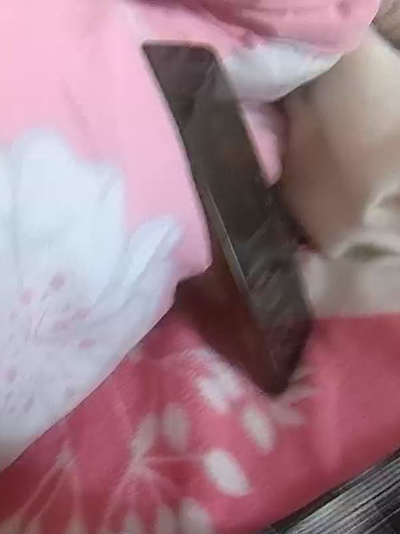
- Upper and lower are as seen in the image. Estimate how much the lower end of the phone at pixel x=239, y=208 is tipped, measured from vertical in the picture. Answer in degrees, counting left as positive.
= -18
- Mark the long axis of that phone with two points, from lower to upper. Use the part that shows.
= x=293, y=389 and x=175, y=33
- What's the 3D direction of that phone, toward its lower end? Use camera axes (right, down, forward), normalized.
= x=0.32, y=0.93, z=0.18
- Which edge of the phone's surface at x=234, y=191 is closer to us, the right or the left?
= left
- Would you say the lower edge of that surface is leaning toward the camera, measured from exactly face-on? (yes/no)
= yes
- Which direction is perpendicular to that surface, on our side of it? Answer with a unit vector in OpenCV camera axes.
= x=0.85, y=-0.20, z=-0.49
